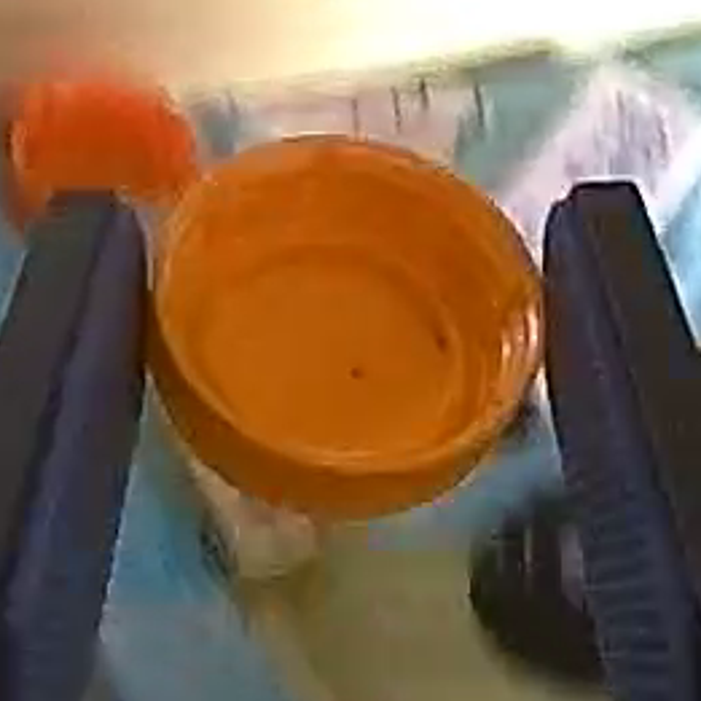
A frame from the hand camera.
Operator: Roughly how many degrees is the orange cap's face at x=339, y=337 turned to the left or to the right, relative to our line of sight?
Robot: right by 13 degrees
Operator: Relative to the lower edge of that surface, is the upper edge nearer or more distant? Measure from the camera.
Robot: more distant
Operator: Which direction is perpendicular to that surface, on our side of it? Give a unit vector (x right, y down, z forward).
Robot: x=0.21, y=-0.38, z=-0.90
